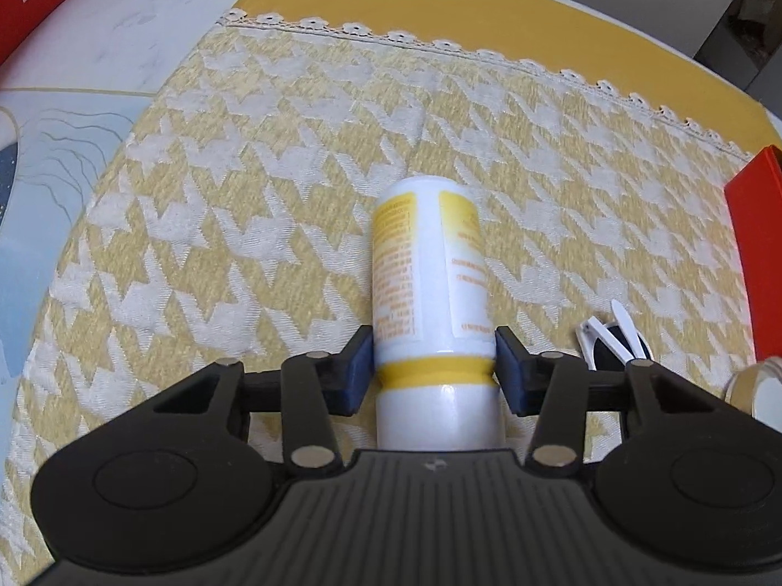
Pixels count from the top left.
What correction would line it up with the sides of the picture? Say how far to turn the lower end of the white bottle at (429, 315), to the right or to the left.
Turn it to the left by 4°
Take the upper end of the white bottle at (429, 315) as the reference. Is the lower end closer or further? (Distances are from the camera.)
Closer
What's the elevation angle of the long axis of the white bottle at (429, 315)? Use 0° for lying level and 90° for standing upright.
3°
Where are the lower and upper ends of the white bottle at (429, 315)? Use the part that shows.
(440, 453) and (420, 175)
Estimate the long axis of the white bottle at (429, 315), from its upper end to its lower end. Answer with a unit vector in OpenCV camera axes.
(0.02, 0.90, -0.43)
